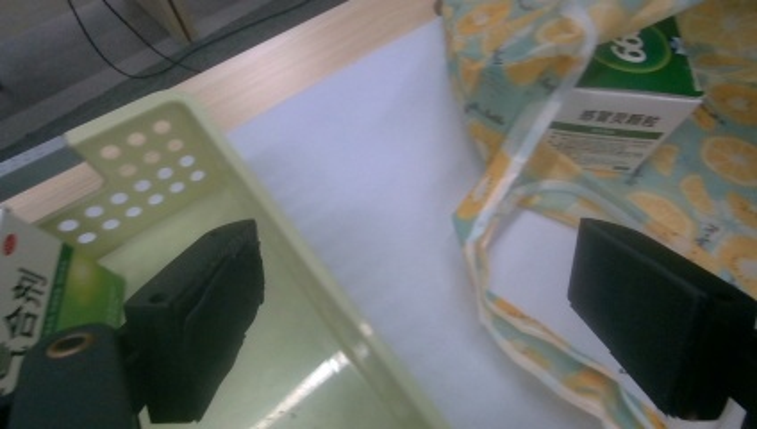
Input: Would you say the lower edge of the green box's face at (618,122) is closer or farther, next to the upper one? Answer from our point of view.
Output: farther
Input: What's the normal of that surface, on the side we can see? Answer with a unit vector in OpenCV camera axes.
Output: x=-0.13, y=0.86, z=-0.49
